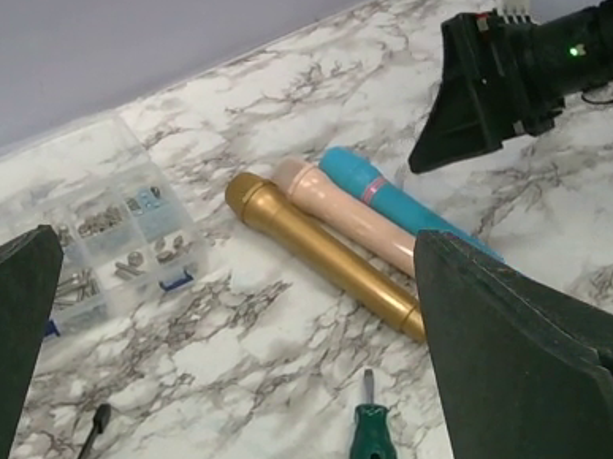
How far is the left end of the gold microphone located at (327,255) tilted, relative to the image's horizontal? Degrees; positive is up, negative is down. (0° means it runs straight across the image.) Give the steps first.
Ends: left (230,182); right (430,333)
Result: 37
